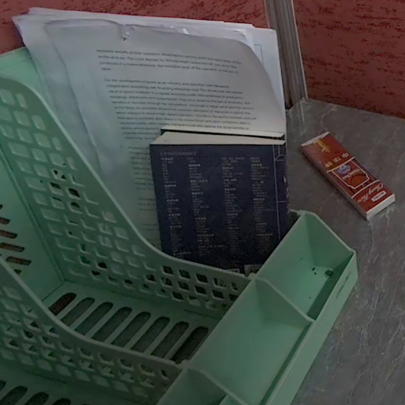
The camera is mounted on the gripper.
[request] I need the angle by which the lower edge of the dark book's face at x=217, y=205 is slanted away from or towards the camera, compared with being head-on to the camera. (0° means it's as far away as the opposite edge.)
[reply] 36 degrees away
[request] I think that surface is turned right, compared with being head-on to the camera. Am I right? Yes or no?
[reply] no
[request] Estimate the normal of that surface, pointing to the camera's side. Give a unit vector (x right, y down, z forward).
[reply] (-0.41, 0.53, -0.74)
